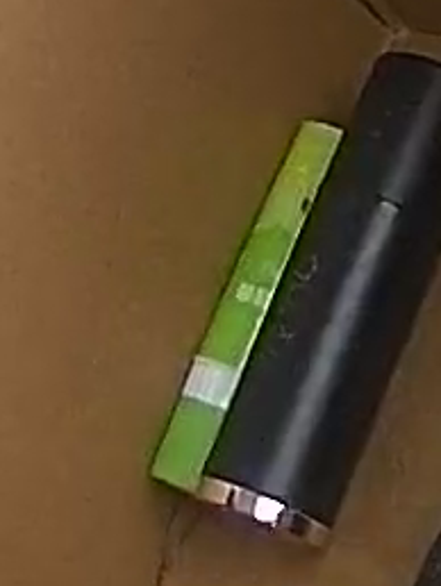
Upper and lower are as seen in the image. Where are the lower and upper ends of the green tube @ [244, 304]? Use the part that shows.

[169, 491] and [325, 120]

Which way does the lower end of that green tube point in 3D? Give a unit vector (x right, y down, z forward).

(-0.41, 0.90, -0.15)

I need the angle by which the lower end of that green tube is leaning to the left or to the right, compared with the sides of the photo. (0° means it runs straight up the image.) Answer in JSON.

{"direction": "left", "degrees": 23}

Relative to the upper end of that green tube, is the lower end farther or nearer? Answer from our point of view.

Nearer

